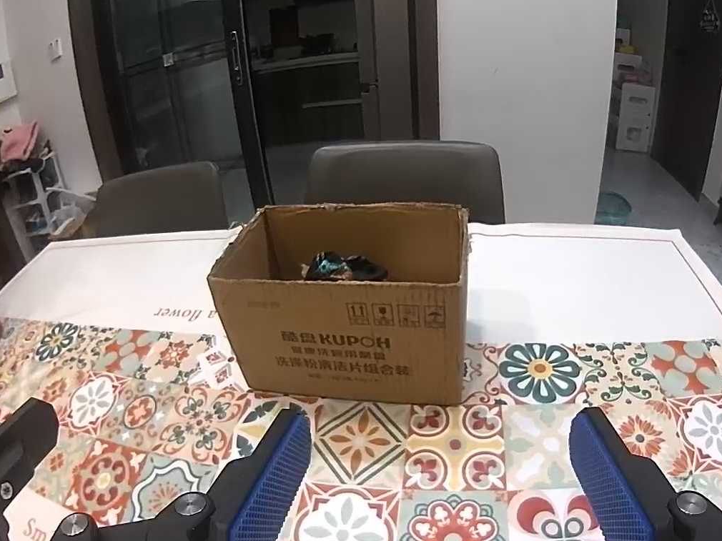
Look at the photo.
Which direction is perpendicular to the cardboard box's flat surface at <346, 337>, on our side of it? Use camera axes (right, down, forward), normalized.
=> (-0.22, 0.56, -0.80)
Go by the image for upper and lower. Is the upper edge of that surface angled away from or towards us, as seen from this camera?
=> towards
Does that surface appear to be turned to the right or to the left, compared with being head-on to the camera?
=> left
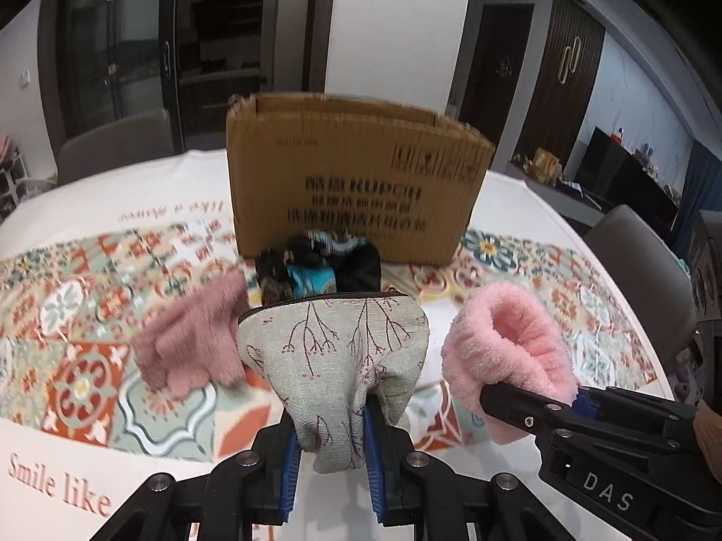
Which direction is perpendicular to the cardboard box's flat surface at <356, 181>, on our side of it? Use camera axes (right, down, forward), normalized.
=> (0.11, 0.67, -0.73)
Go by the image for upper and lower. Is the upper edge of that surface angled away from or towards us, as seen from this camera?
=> towards
